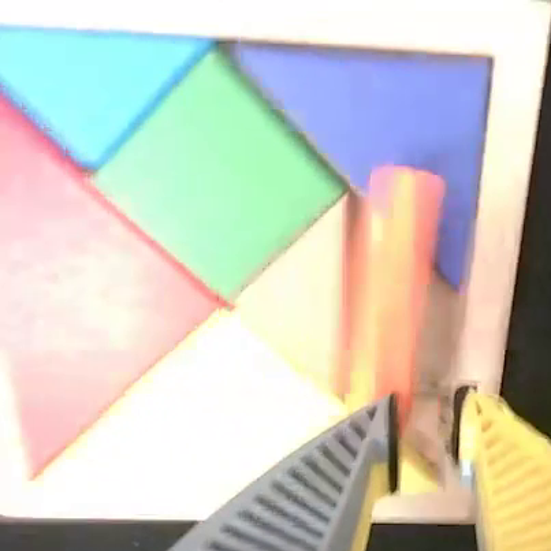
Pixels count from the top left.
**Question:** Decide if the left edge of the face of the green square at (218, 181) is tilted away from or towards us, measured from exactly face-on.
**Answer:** Away from us

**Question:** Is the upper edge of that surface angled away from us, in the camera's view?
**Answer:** No

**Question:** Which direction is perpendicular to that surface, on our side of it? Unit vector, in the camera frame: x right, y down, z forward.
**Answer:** x=-0.21, y=0.31, z=-0.93

